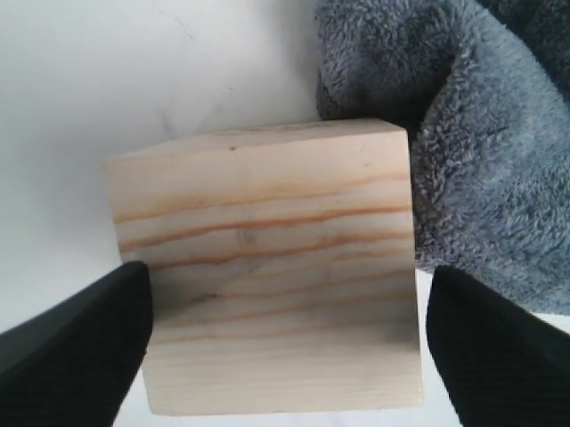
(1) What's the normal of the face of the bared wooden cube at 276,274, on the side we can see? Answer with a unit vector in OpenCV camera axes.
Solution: (-0.06, 0.29, -0.96)
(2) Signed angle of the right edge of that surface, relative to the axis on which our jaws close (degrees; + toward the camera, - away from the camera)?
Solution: 4
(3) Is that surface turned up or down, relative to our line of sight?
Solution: down
